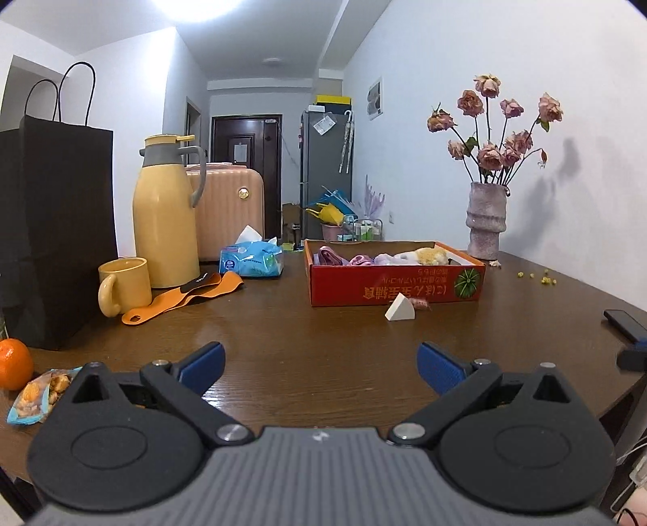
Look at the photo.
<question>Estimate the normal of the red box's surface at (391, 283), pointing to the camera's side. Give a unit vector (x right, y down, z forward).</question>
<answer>(0.09, 0.29, -0.95)</answer>
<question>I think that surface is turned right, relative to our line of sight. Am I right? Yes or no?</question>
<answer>yes</answer>
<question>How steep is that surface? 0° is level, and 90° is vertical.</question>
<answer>89 degrees</answer>
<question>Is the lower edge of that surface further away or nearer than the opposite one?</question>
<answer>further away</answer>
